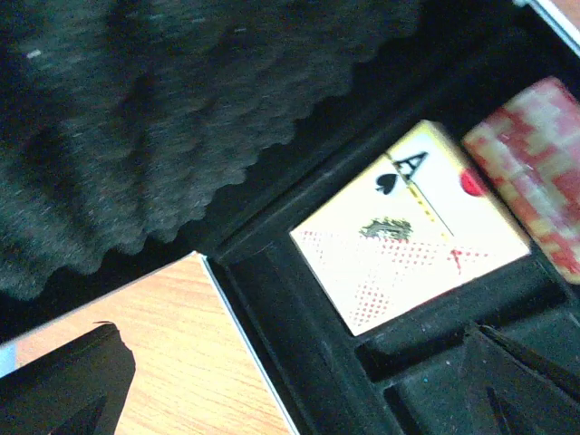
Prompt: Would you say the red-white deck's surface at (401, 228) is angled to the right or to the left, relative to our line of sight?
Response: left

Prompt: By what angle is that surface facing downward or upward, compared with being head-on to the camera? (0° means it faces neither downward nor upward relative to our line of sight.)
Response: 6 degrees down

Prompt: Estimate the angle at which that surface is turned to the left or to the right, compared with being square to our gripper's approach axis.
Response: 29 degrees left

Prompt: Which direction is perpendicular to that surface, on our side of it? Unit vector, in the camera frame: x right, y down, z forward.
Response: (-0.48, 0.08, -0.87)

